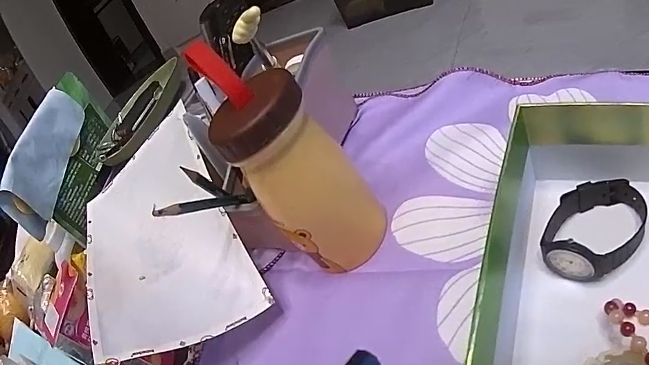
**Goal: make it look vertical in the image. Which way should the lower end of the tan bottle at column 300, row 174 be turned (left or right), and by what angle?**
Turn it 38° left.

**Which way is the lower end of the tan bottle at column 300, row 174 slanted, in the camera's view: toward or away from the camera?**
Away.

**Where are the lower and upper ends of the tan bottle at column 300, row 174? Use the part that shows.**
column 369, row 258 and column 237, row 88

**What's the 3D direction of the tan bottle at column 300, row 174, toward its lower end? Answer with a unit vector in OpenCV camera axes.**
(0.52, 0.64, 0.57)

